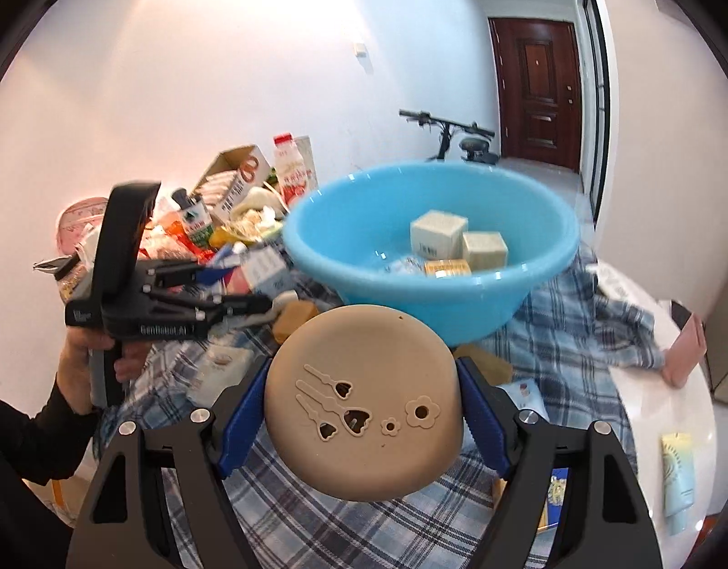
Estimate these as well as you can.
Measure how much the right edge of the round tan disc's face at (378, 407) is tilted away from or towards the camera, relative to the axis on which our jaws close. 2 deg away from the camera
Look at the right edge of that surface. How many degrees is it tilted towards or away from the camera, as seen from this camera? 5 deg away from the camera
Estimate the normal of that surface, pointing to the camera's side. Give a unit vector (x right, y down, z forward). x=0.04, y=-0.52, z=-0.85
